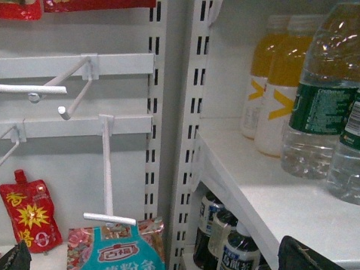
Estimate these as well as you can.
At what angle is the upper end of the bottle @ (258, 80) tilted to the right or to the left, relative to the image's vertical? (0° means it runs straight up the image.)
To the right by 14 degrees.
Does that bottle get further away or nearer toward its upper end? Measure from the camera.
Nearer.
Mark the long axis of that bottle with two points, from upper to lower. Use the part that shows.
(275, 14) and (243, 137)
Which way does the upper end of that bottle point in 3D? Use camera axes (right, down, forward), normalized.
[0.11, -0.92, -0.37]
